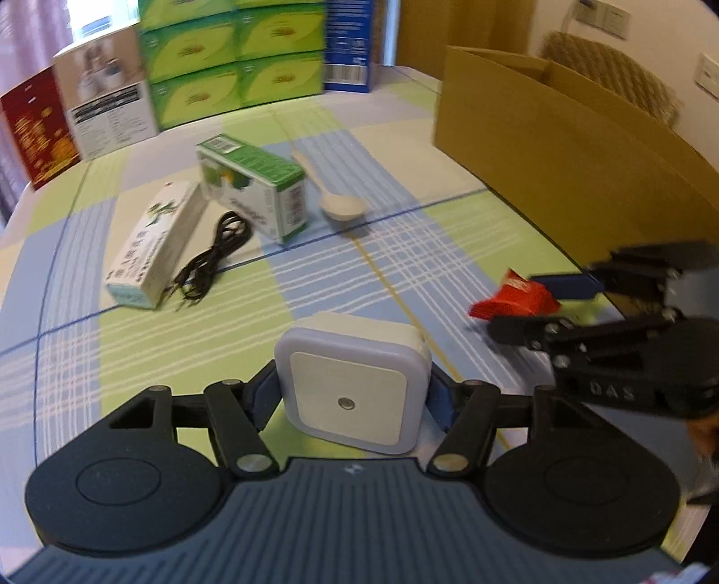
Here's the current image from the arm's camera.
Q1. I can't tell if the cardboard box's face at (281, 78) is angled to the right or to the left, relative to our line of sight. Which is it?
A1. right

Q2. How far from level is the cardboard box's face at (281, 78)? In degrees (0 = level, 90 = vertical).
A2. 89 deg

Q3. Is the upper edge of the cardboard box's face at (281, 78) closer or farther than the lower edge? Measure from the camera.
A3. closer

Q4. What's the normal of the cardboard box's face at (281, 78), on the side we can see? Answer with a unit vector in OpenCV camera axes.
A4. (0.44, 0.72, -0.54)

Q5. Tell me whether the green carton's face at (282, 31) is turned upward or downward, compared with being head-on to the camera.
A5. down

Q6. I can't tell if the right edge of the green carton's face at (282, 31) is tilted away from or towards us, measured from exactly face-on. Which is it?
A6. away

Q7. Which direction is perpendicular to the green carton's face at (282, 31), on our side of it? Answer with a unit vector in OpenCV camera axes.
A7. (0.44, 0.74, -0.50)

